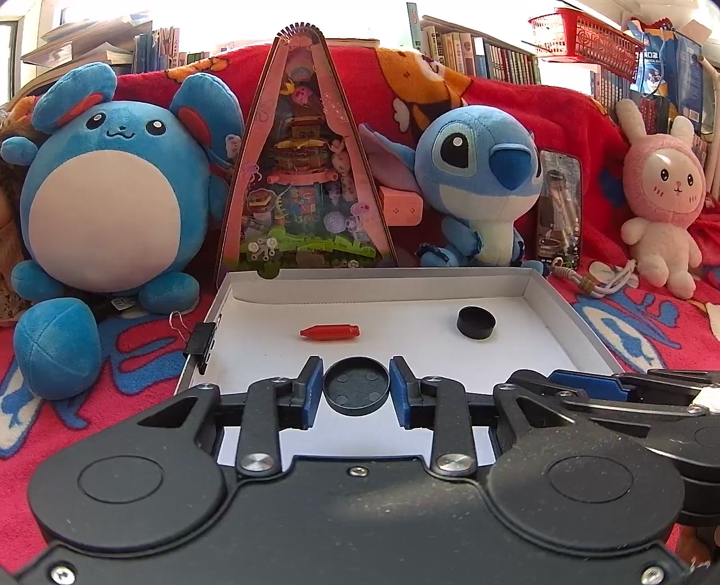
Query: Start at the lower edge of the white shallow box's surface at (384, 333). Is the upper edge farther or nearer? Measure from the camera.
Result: Farther.
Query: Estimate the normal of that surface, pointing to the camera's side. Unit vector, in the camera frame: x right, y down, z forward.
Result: x=0.06, y=-0.82, z=-0.56
